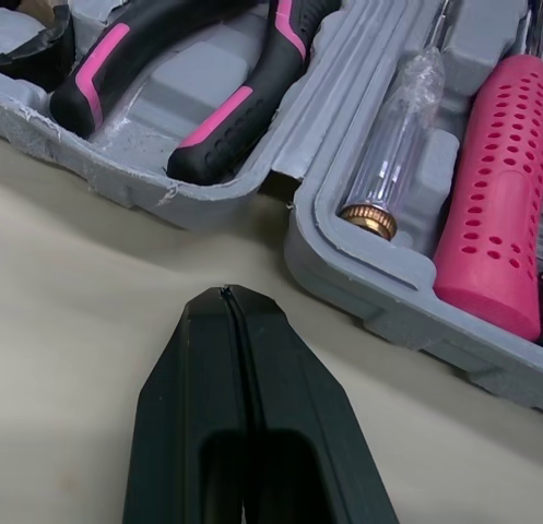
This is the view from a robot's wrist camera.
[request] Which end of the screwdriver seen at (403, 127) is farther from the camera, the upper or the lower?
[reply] upper
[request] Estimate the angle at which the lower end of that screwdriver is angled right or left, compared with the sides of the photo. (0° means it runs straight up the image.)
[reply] 21 deg left
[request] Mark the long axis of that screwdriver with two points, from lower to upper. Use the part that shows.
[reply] (363, 231) and (451, 0)
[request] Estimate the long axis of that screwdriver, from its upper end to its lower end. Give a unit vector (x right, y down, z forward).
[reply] (-0.38, 0.78, -0.50)
